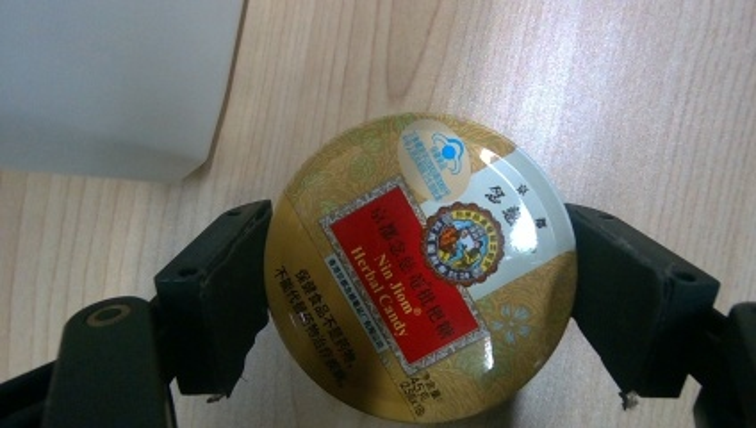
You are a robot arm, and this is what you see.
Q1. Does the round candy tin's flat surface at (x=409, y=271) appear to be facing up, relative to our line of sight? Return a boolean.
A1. false

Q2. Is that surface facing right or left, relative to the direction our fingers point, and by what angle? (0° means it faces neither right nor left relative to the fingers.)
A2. left by 4 degrees

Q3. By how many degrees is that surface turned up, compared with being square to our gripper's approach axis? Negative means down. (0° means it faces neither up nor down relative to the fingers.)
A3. 12

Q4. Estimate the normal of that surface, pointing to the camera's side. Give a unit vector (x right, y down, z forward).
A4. x=-0.07, y=0.10, z=-0.99

